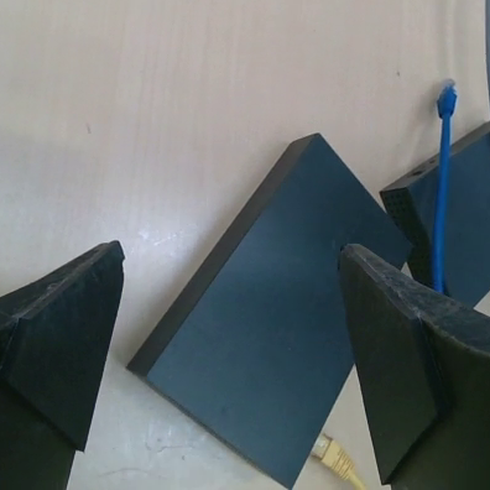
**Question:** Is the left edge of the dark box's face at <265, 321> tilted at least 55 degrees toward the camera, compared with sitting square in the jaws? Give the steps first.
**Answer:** Normal (right, down, forward): x=0.53, y=-0.05, z=-0.85
Line between the fingertips: x=1.00, y=-0.01, z=-0.01
Result: No

